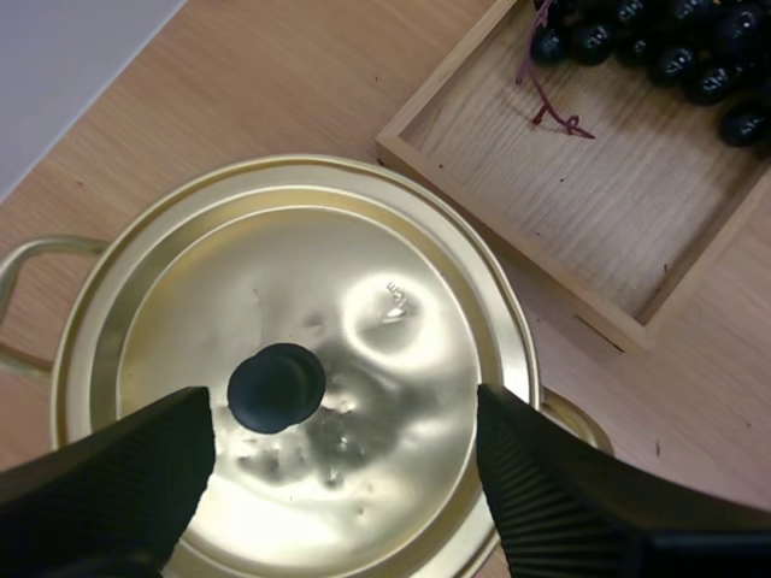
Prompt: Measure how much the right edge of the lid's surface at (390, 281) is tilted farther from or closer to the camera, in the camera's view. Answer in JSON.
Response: {"direction": "closer", "degrees": 3}

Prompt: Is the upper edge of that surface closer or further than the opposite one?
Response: further

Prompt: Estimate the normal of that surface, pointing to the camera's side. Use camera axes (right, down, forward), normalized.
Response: [-0.07, -0.14, -0.99]

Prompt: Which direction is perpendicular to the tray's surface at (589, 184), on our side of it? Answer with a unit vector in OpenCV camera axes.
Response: [-0.06, -0.12, -0.99]

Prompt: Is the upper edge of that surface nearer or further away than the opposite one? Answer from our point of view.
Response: further away

